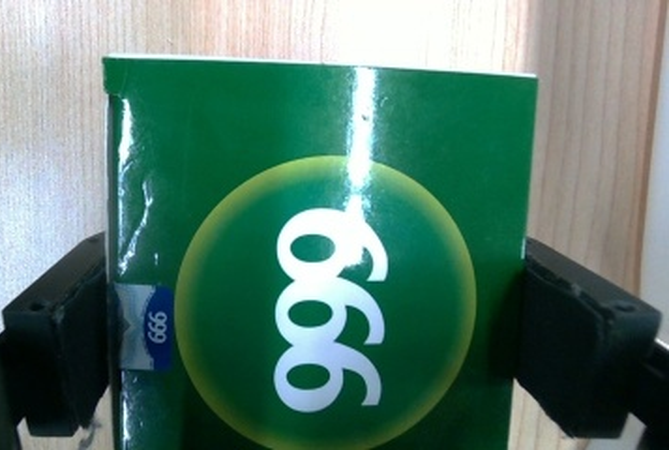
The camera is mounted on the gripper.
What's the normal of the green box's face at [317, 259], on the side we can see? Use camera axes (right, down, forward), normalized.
(0.21, 0.09, -0.97)

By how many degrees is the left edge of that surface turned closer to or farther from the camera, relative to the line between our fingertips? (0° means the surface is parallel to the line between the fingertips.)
closer by 3°

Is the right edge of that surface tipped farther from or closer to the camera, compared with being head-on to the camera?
farther

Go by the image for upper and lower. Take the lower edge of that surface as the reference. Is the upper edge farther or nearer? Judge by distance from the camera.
nearer

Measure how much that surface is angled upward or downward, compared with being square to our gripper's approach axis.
up by 13°

